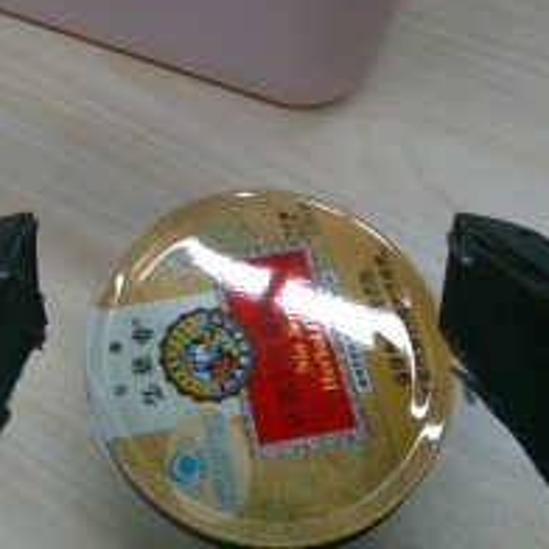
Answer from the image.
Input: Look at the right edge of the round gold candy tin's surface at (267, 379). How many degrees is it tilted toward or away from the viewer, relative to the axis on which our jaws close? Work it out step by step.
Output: Normal (right, down, forward): x=0.10, y=-0.39, z=-0.92
Line between the fingertips: x=0.99, y=0.00, z=0.15
Result: 2° toward
